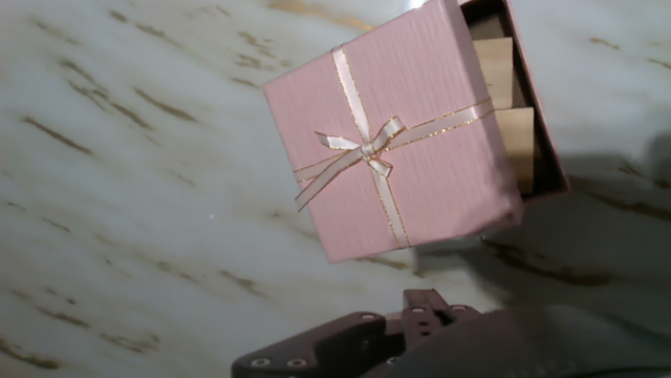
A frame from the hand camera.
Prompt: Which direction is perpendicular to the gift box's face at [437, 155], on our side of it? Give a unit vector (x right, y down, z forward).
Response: (-0.44, 0.27, -0.86)

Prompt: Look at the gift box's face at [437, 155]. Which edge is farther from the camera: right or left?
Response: left

